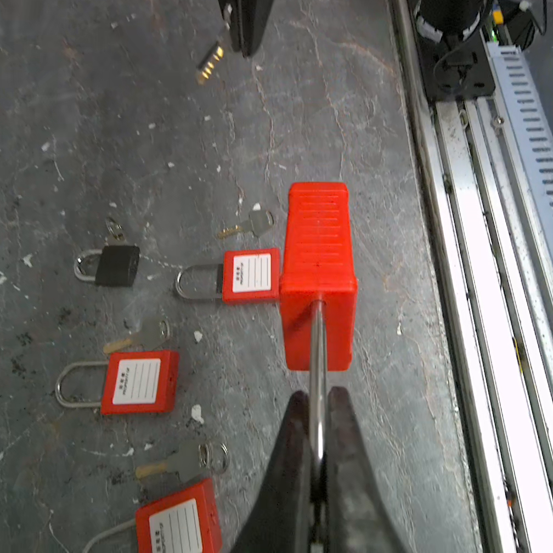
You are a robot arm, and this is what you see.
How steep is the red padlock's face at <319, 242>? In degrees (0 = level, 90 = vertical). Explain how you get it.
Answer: Normal (right, down, forward): (-0.08, -0.69, -0.72)
Up: (-0.13, -0.25, -0.96)
Result: 29 deg
